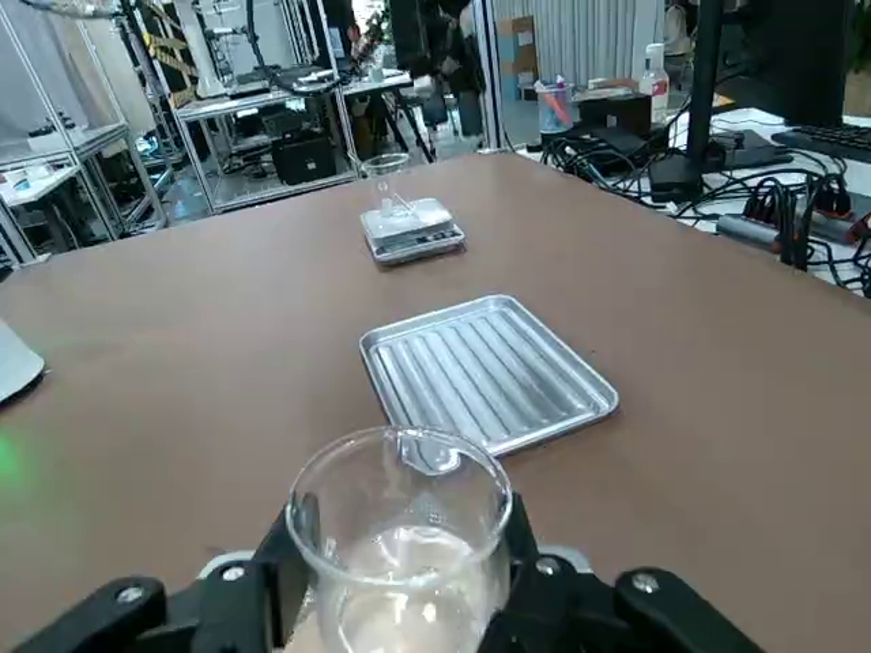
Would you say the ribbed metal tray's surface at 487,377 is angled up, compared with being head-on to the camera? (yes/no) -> Yes
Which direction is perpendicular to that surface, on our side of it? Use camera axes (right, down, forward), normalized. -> x=-0.16, y=-0.85, z=-0.50
